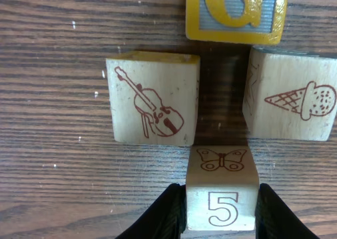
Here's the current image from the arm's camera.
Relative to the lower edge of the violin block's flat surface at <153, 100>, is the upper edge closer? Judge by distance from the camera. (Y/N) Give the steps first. Normal (right, down, forward): (-0.17, 0.37, -0.92)
Result: Y
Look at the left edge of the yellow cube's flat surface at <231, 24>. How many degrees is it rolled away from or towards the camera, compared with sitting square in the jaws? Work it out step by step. Normal (right, down, forward): (-0.18, 0.37, -0.91)
Line between the fingertips: (0.98, 0.01, -0.20)
Result: towards the camera by 1°
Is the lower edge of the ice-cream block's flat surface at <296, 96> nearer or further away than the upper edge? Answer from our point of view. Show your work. Normal (right, down, forward): (-0.19, 0.38, -0.91)
Result: further away
